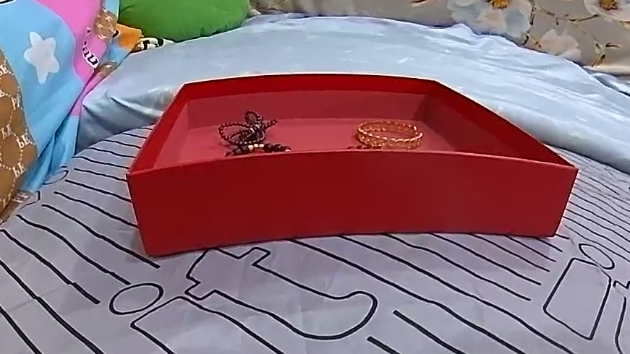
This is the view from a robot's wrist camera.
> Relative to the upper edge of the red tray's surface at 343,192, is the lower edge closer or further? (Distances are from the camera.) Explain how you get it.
Normal (right, down, forward): x=0.15, y=0.42, z=-0.90
Result: further
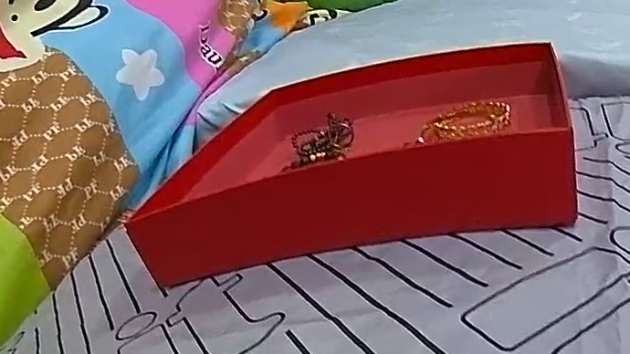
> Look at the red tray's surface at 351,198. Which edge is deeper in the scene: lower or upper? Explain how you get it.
Normal (right, down, forward): x=-0.26, y=0.45, z=-0.85
Result: lower
